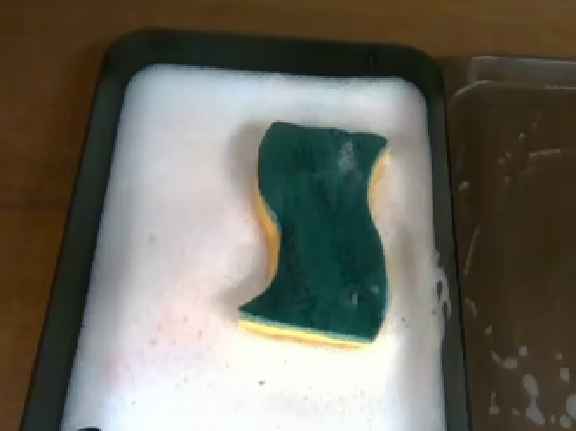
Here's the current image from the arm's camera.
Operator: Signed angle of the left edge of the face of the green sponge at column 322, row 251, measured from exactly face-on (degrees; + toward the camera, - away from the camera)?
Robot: 6
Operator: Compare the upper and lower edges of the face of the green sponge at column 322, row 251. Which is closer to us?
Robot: The lower edge
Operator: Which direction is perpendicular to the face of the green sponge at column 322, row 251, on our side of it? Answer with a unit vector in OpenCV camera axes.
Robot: x=0.05, y=-0.48, z=-0.87
